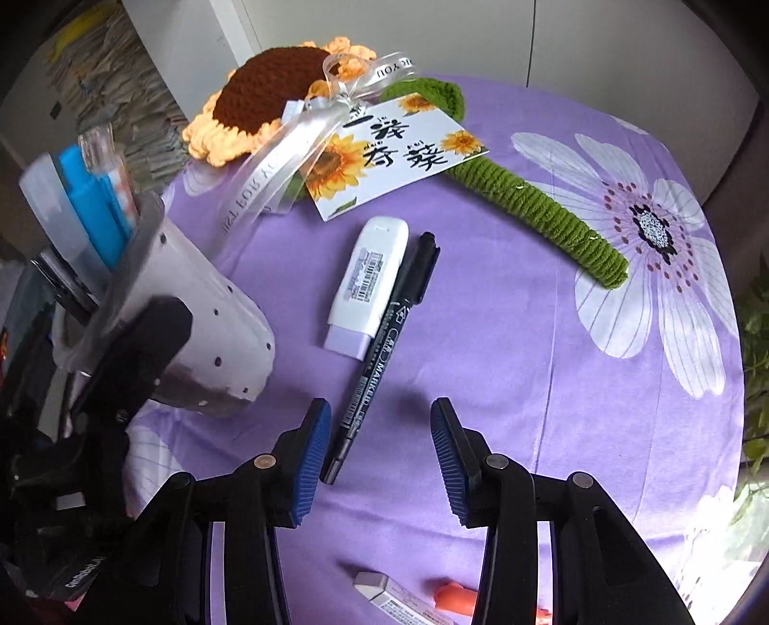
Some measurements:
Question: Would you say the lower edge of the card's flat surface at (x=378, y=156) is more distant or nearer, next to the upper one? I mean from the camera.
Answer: Nearer.

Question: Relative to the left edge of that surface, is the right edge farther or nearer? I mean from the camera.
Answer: Nearer.

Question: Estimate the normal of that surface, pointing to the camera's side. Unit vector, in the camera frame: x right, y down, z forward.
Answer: x=-0.12, y=-0.30, z=-0.95

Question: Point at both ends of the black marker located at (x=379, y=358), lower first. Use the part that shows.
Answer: (x=323, y=482) and (x=433, y=234)

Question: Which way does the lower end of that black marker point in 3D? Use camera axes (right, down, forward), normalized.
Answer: x=-0.40, y=0.88, z=-0.27

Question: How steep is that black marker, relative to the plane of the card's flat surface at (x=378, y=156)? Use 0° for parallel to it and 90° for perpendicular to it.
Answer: 2°.

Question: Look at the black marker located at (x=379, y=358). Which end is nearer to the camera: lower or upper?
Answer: Lower.

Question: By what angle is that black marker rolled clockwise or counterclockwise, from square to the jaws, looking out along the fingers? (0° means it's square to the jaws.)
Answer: 26° CW.

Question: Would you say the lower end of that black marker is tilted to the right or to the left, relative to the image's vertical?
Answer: Left.

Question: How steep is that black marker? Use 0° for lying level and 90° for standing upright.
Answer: 4°.

